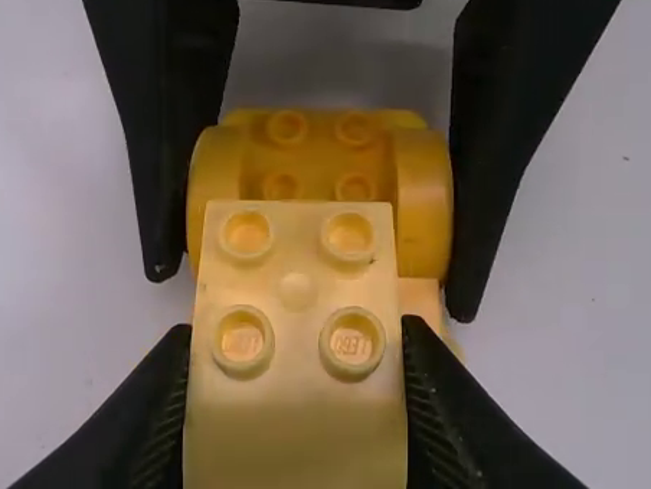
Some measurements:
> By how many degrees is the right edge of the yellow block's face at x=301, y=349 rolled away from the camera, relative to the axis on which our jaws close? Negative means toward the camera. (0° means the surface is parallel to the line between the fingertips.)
0
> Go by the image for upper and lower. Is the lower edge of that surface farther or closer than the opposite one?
closer
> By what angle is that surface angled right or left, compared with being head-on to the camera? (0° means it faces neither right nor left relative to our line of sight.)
0 degrees
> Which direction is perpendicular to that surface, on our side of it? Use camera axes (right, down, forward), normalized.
(0.04, -0.39, -0.92)
